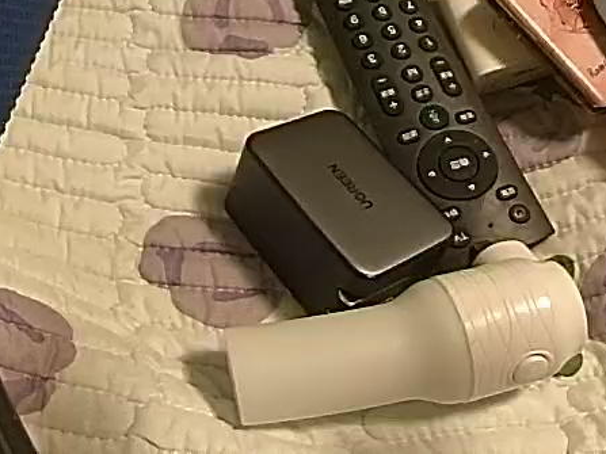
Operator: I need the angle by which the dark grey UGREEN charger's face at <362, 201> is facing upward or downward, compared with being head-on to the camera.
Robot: 36° upward
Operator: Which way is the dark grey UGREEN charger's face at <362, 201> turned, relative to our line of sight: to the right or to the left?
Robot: to the right
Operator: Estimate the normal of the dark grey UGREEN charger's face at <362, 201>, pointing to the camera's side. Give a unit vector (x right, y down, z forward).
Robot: [0.19, -0.54, -0.82]
